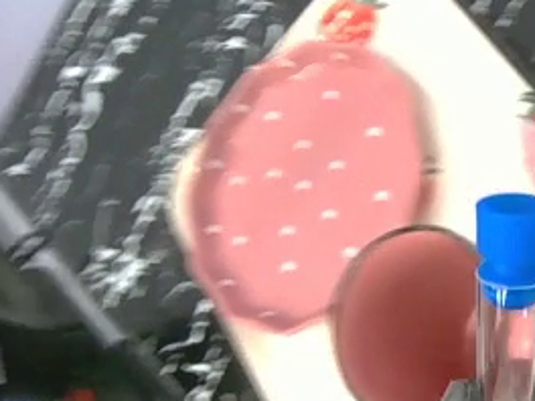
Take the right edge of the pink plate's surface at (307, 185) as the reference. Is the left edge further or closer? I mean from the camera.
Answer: Further.
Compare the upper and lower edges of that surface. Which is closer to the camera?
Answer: Lower.
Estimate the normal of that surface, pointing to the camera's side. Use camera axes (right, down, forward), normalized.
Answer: [-0.69, -0.24, -0.68]
